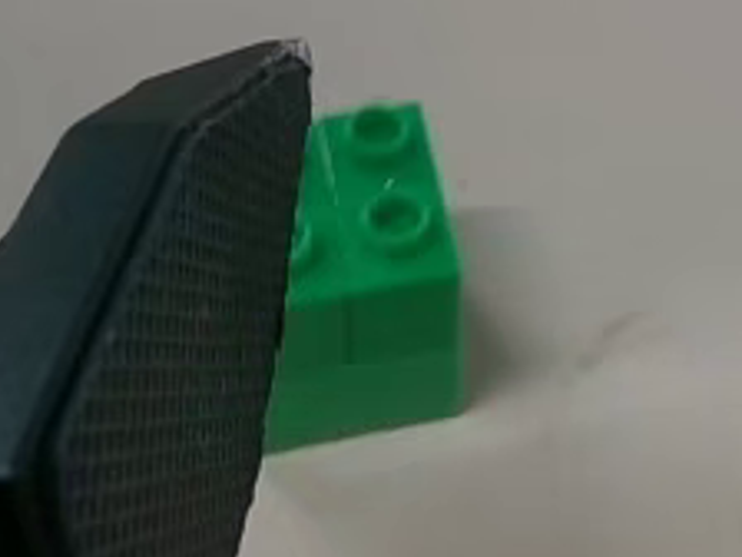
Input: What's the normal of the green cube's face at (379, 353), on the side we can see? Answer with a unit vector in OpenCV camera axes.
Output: (0.16, 0.81, -0.57)
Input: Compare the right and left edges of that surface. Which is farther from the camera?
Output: The right edge.
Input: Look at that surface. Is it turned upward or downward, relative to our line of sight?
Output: Downward.
